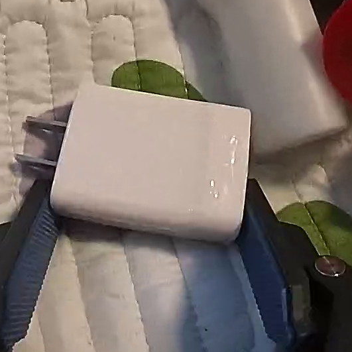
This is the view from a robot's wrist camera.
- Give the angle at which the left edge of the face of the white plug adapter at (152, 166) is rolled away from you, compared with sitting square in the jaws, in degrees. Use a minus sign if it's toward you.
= -1
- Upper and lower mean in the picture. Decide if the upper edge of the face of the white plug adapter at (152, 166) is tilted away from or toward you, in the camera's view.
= Away.
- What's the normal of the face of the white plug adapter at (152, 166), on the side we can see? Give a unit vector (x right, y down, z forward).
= x=0.10, y=-0.23, z=-0.97
